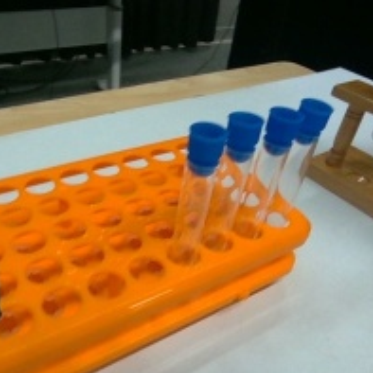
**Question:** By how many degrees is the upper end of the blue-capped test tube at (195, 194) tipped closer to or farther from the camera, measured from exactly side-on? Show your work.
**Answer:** Ends: upper (210, 123); lower (180, 264)
Axis, lower to upper (right, down, forward): [0.14, -0.75, -0.64]
Result: 42 deg closer to the camera.

